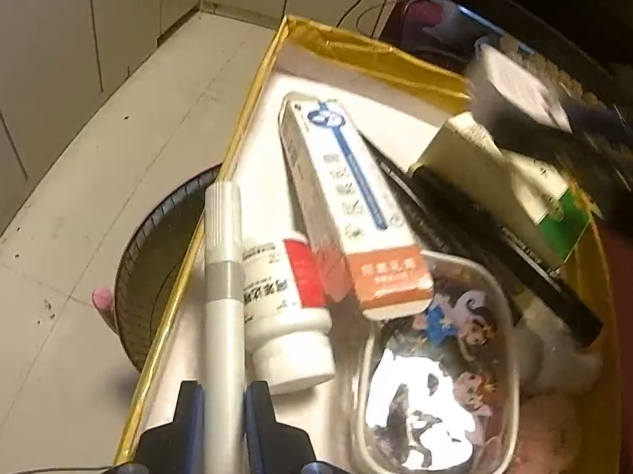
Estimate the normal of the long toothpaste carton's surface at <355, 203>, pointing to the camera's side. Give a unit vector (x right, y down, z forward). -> (0.07, -0.66, -0.75)
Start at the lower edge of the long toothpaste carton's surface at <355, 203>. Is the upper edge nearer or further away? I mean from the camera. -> further away
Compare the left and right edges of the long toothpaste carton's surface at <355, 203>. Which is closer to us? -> left
